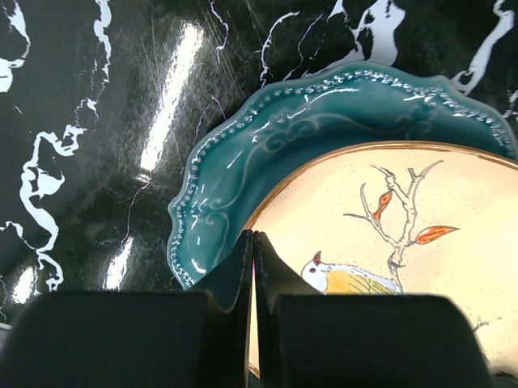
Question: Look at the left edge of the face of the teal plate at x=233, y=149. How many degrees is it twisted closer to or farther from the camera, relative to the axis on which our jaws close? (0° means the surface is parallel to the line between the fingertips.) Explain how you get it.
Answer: Normal (right, down, forward): [0.12, 0.51, -0.85]
Line between the fingertips: [1.00, 0.01, 0.00]
Result: 7° closer

